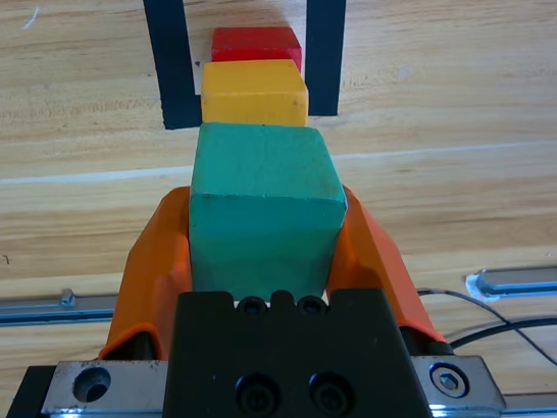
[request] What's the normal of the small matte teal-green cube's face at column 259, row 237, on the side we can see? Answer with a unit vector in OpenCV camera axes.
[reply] [0.09, 0.61, -0.79]
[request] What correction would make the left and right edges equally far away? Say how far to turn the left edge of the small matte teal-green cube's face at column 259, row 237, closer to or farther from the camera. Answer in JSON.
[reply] {"turn": "farther", "degrees": 4}
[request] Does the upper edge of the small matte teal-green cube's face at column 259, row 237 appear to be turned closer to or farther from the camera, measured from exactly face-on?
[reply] Closer
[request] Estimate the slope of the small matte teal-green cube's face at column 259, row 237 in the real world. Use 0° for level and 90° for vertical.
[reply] 1°
